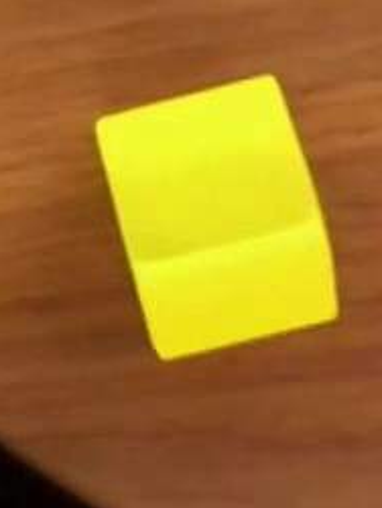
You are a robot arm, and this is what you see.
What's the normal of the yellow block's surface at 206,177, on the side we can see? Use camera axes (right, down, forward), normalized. (-0.14, -0.29, -0.95)
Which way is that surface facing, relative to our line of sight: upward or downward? Up.
